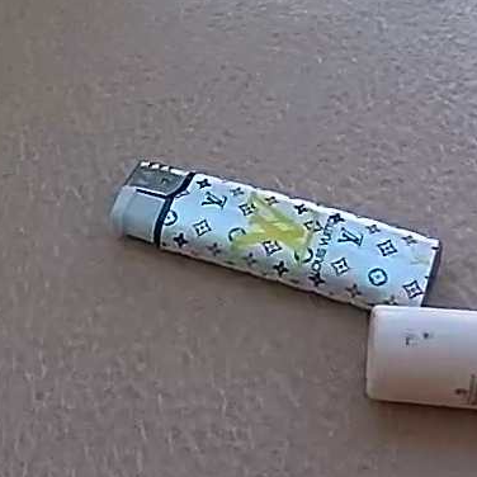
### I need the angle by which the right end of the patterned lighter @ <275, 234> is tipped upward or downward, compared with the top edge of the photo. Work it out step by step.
Ends: right <432, 286>; left <116, 190>
Result: 17° downward

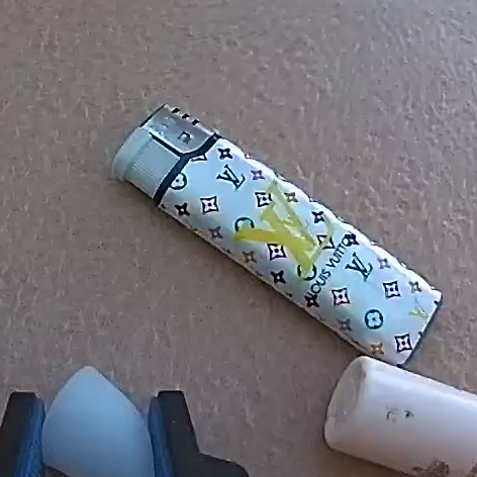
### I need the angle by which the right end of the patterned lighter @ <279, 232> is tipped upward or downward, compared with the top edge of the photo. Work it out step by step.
Ends: right <420, 342>; left <132, 127>
Result: 37° downward

